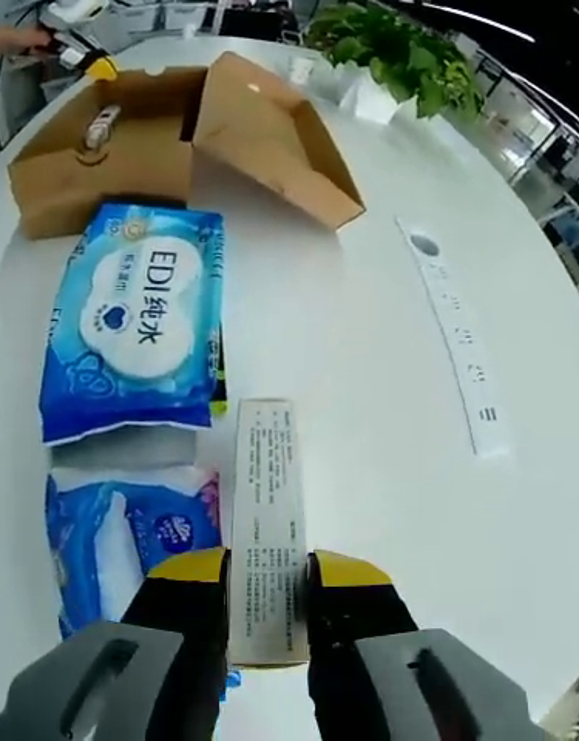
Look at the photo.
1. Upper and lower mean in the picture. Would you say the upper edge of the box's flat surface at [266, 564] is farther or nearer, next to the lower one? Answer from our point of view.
Farther.
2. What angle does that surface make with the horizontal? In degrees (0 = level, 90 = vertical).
24 degrees.
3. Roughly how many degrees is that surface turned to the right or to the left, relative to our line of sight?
2 degrees right.
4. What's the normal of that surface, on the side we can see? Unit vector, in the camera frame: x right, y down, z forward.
[0.10, -0.72, -0.69]
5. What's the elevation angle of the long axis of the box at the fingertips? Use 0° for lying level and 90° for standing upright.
21 degrees.
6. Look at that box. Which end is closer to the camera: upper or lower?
Lower.
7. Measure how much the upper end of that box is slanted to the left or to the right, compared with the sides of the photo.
0 degrees.
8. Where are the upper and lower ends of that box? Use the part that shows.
[268, 400] and [269, 665]
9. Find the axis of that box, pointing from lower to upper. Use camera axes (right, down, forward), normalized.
[-0.04, -0.69, 0.72]
